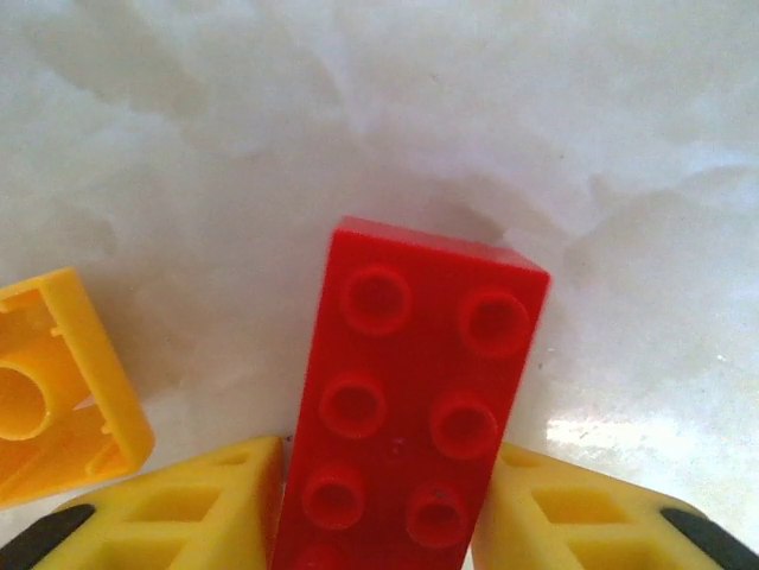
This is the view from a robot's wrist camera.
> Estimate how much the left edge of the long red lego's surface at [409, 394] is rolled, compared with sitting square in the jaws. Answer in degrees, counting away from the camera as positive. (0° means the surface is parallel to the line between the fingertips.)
3
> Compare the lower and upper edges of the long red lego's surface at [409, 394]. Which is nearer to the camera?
upper
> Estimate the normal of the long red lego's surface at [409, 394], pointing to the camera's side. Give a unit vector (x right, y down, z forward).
[-0.04, 0.23, -0.97]
